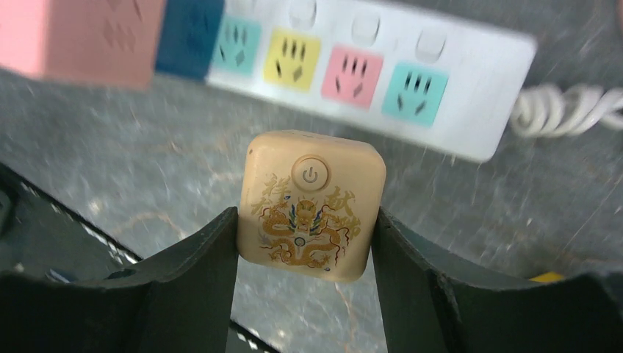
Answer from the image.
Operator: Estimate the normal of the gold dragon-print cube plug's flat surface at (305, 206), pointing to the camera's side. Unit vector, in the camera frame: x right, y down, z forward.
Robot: (-0.05, 0.15, -0.99)
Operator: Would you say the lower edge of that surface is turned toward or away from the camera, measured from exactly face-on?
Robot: Away
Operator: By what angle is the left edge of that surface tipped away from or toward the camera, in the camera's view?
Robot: Away by 4°
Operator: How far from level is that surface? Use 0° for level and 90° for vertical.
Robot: 6°
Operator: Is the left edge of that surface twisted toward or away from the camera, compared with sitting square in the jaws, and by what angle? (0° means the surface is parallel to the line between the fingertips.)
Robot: Away by 3°
